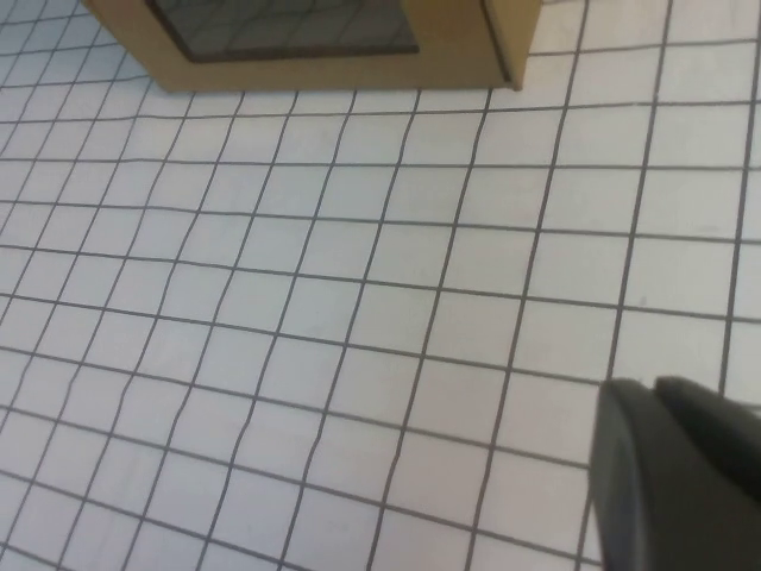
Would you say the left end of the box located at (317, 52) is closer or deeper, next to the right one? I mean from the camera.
deeper
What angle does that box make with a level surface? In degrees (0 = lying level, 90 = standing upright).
3°
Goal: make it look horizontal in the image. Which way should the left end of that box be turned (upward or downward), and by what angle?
turn it 1° downward
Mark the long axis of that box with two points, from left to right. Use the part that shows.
(88, 48) and (535, 54)
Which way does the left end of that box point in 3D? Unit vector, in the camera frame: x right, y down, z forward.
x=-0.88, y=-0.16, z=0.44
